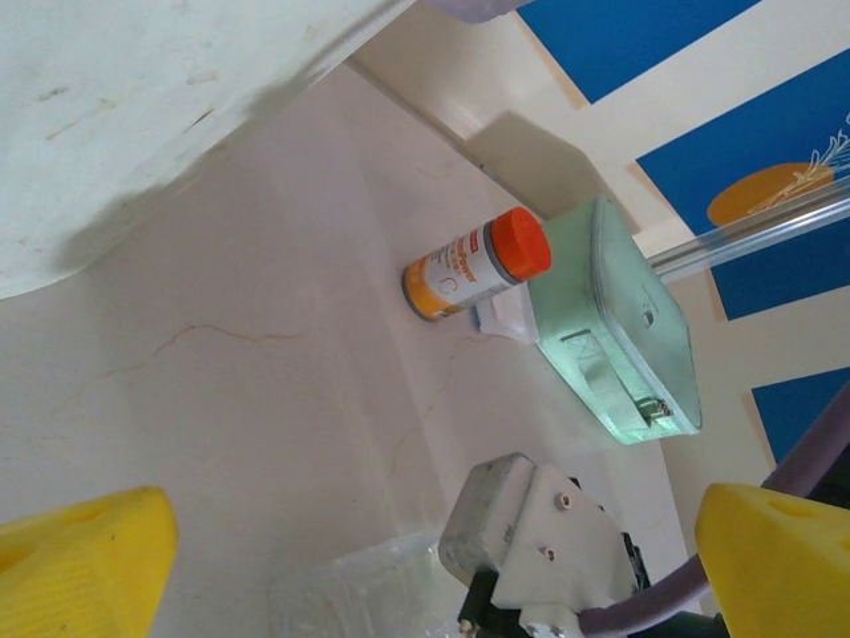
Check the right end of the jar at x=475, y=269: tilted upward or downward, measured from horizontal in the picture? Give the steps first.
Ends: right x=546, y=233; left x=408, y=304
Result: upward
